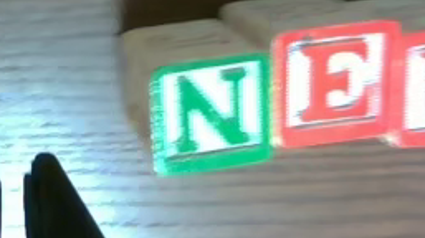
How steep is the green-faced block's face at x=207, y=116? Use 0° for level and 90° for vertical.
1 degree
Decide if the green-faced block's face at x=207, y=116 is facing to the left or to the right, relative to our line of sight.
right
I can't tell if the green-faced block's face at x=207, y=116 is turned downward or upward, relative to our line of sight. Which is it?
down
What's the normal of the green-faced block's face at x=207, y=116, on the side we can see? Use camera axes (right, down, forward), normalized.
(0.38, 0.40, -0.83)
